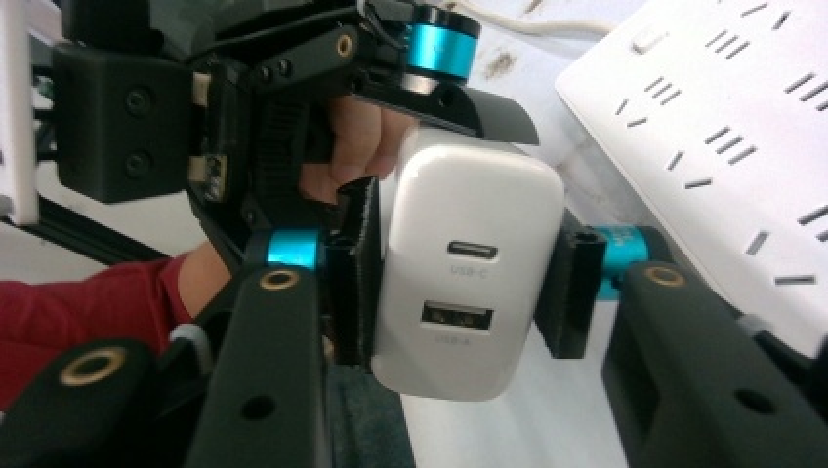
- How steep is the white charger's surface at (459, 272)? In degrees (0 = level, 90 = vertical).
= 67 degrees
